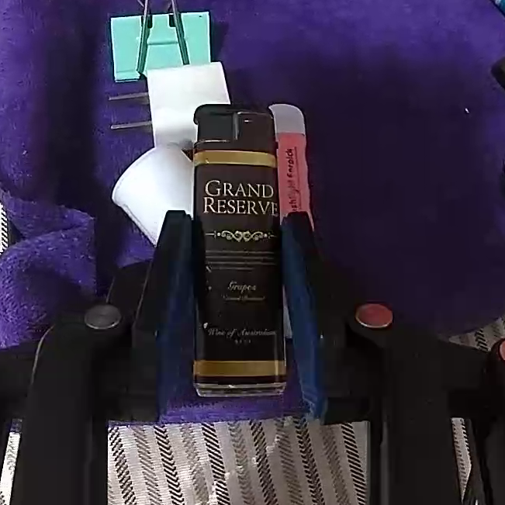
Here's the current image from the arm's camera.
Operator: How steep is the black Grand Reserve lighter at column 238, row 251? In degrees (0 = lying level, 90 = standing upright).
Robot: 3°
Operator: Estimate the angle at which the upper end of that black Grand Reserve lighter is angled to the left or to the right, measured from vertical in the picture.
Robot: left by 1°
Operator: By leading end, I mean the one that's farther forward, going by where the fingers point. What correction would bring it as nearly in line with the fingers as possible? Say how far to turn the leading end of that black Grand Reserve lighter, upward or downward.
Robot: turn it down by 46°
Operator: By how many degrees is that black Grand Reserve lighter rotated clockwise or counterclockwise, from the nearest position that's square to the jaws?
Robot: CCW by 1°
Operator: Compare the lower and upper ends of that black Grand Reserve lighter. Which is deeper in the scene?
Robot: upper
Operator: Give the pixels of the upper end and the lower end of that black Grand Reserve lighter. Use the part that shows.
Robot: column 236, row 105 and column 241, row 396
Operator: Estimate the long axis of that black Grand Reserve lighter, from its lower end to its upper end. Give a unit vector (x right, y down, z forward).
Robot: [-0.03, -0.98, 0.18]
